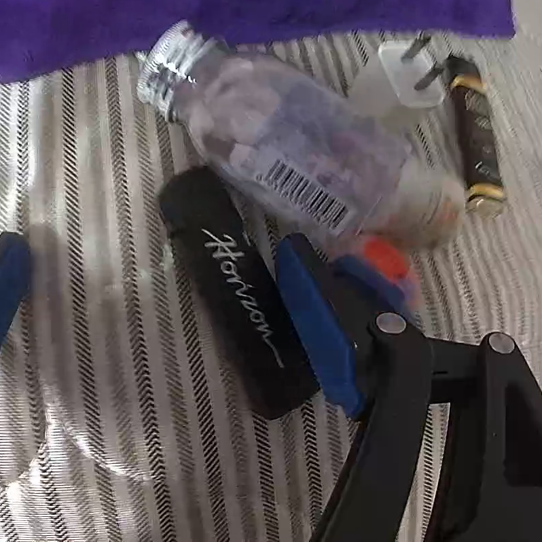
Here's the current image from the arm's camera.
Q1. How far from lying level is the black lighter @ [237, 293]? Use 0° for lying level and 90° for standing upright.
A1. 5 deg

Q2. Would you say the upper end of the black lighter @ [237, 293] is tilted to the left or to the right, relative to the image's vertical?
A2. left

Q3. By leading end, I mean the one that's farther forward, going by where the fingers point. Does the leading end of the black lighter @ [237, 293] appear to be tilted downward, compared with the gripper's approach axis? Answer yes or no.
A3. no

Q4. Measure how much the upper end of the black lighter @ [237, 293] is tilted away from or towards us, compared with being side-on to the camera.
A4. away by 1 deg

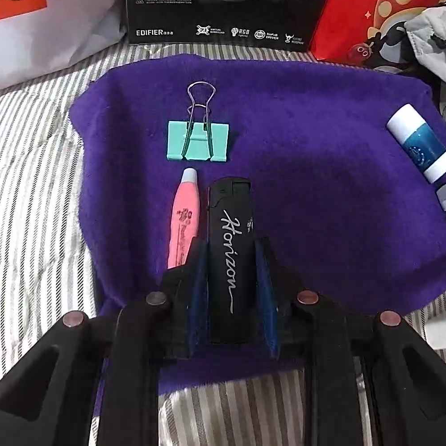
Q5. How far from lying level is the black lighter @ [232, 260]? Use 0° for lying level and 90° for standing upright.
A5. 0 deg

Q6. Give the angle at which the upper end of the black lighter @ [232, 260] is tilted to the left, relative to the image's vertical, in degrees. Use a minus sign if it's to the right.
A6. 0

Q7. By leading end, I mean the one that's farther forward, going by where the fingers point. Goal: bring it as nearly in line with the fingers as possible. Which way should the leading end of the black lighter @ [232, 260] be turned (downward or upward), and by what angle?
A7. turn it down by 44 deg

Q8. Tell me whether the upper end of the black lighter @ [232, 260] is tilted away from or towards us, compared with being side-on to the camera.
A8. away

